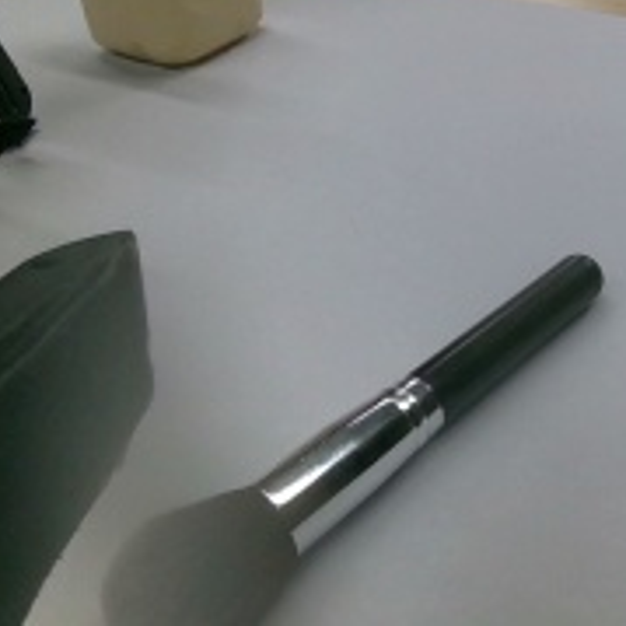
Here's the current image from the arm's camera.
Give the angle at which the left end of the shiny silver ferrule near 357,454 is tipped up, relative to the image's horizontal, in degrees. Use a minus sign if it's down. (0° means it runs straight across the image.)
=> -39
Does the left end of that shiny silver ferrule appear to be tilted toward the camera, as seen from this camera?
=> Yes.
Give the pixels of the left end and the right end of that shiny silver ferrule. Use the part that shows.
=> 277,520 and 432,392
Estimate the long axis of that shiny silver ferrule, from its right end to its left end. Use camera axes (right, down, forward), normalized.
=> x=-0.75, y=0.47, z=-0.47
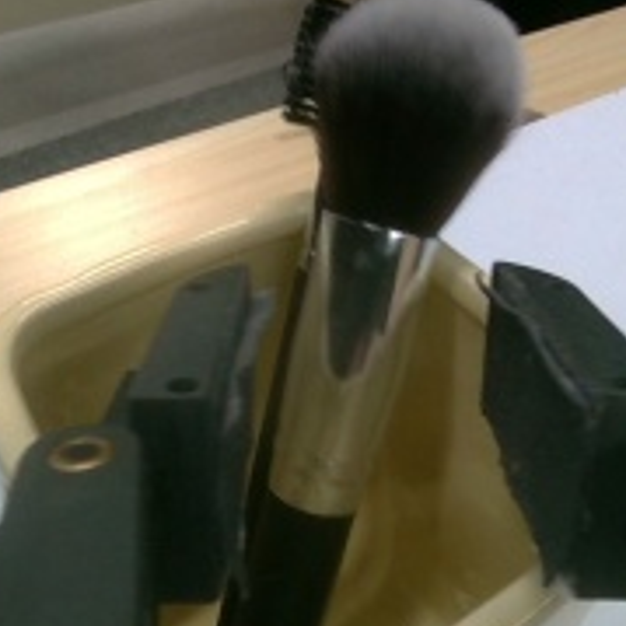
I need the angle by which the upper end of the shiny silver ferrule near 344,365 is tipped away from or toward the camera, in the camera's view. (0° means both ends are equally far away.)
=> Toward by 18°.
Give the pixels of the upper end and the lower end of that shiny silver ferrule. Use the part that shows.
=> 376,223 and 310,511
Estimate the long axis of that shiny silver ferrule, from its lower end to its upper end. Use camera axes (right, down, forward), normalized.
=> x=0.21, y=-0.95, z=-0.25
